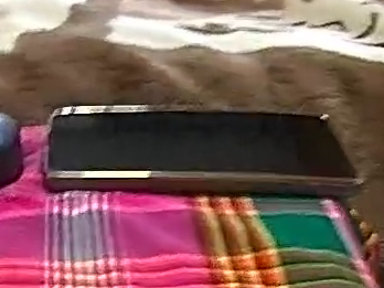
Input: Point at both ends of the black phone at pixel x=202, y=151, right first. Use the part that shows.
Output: x=361, y=164 and x=43, y=148
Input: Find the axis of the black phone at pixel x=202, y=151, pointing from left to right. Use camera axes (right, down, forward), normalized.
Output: x=1.00, y=0.02, z=0.06
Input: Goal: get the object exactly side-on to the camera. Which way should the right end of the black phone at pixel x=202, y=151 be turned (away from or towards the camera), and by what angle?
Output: turn it 4 degrees towards the camera
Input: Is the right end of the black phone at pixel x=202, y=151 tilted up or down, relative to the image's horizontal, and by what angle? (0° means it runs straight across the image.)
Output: 3 degrees down
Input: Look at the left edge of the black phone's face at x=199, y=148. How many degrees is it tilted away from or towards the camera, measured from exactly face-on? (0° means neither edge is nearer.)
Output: 6 degrees towards
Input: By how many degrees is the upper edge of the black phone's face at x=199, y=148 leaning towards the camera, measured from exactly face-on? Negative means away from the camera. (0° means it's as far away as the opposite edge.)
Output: -60
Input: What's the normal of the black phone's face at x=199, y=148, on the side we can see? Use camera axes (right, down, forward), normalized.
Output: x=0.04, y=-0.87, z=-0.50
